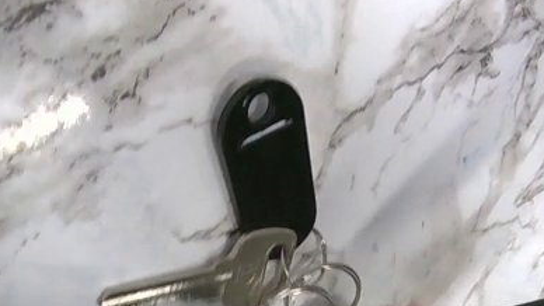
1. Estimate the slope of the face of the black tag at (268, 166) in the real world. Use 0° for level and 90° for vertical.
3°.
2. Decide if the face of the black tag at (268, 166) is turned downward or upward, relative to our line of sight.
Down.
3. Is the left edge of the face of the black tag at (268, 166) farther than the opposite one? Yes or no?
No.
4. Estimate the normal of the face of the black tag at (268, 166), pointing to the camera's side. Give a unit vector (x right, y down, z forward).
(0.61, 0.25, -0.75)
